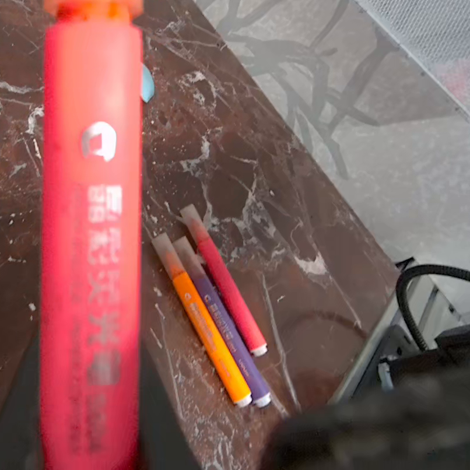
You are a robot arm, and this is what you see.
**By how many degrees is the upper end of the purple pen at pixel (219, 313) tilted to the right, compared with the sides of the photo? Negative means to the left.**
-28

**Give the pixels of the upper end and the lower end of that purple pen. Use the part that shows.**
(178, 238) and (268, 404)

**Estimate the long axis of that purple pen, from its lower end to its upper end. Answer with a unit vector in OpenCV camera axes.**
[-0.52, -0.85, 0.09]

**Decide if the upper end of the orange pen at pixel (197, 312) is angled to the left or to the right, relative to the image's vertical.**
left

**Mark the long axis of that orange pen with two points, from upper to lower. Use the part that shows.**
(157, 235) and (246, 405)

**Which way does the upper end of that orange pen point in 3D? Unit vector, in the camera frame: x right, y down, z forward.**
[-0.52, -0.85, 0.07]

